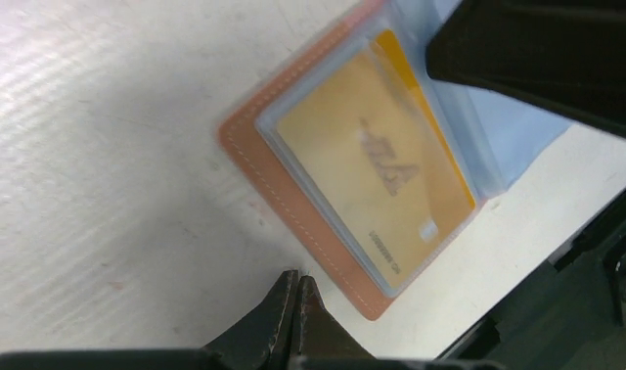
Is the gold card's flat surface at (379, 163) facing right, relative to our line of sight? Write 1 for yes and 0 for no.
1
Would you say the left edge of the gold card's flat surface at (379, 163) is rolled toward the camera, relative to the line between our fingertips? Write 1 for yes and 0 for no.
1
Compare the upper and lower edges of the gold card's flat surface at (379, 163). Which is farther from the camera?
lower
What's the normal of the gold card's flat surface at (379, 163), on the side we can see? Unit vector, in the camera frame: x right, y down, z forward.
[0.39, 0.16, -0.90]
